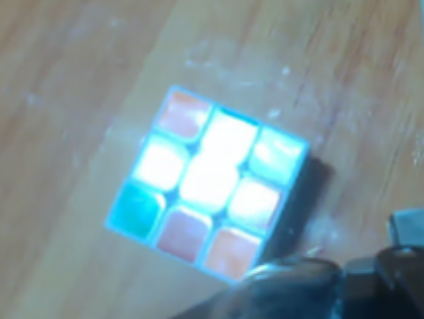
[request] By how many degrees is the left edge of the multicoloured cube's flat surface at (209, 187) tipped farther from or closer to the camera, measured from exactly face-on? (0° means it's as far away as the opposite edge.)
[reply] farther from the camera by 7°
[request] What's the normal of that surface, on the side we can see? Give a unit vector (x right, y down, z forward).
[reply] x=-0.12, y=-0.12, z=-0.99
